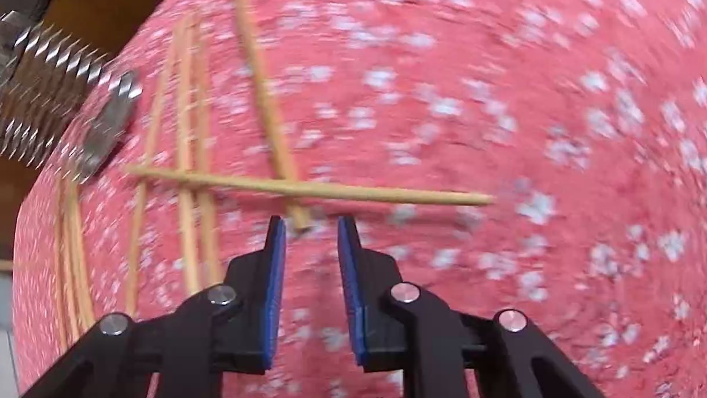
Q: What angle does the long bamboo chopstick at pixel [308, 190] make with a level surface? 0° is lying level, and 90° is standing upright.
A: 0 degrees.
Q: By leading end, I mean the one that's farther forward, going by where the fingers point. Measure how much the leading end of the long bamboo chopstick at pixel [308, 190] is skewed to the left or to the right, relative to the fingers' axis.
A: Left by 55 degrees.
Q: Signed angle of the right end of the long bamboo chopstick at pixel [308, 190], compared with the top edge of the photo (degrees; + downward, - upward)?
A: 5
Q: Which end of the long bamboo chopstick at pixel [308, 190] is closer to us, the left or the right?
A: Right.
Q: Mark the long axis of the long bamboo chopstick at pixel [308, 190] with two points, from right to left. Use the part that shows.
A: [493, 200] and [123, 170]
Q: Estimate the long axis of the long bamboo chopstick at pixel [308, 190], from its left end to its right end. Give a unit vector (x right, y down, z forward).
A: x=0.88, y=0.07, z=-0.48
